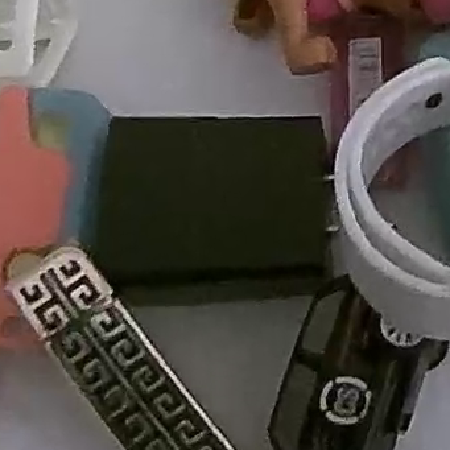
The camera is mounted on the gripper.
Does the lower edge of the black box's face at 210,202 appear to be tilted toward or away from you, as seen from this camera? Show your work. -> Normal (right, down, forward): [-0.10, -0.27, -0.96]
Result: Toward
